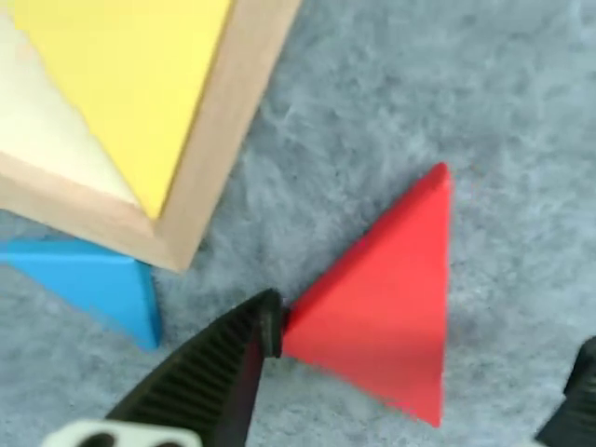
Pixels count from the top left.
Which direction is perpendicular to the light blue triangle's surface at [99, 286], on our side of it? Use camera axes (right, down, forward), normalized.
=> [-0.02, 0.54, -0.84]
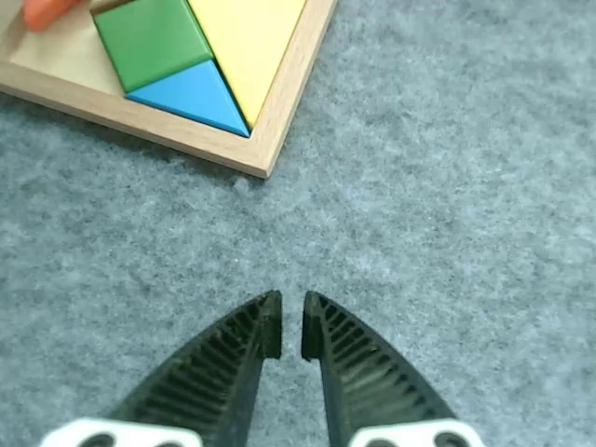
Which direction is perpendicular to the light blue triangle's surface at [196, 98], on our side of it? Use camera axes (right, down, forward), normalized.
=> [0.00, -0.23, -0.97]
